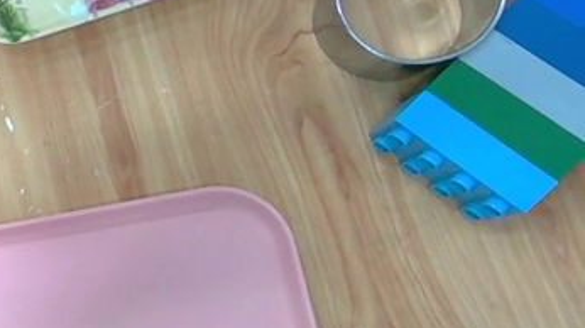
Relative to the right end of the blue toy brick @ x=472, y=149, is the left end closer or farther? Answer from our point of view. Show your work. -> Ends: left x=408, y=104; right x=544, y=199
Axis, right to left (right, down, forward): [-0.74, -0.67, -0.07]
Result: Closer.
